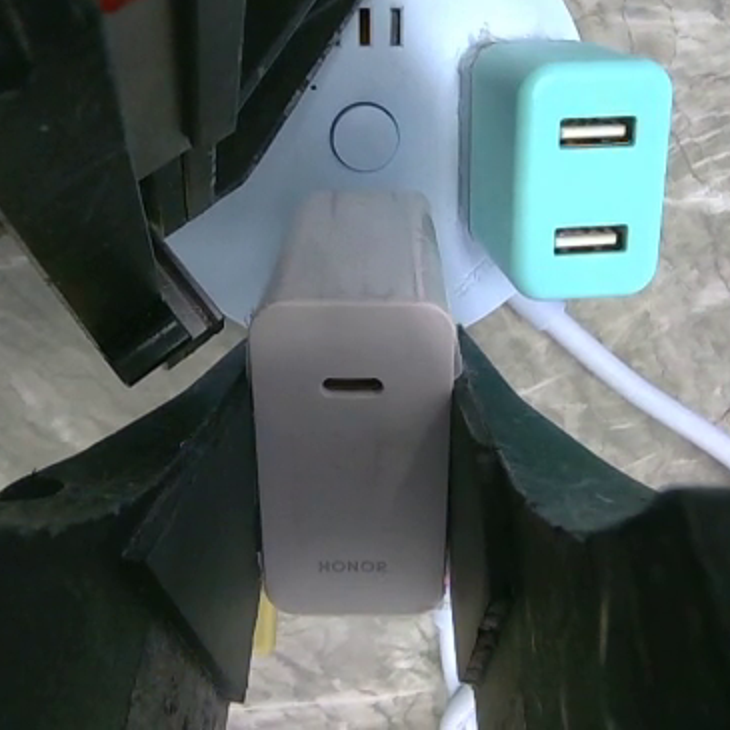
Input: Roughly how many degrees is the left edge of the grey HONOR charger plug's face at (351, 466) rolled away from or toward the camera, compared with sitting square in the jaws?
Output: 3° toward the camera.
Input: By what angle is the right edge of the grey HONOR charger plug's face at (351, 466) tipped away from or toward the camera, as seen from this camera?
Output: 0°.
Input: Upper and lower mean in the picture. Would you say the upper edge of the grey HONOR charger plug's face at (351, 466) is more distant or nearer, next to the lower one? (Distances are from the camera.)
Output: Nearer.
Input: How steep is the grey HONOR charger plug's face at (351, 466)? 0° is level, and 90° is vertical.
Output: 5°.
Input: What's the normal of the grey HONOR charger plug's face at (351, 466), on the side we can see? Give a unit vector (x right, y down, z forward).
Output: (0.02, 0.41, -0.91)
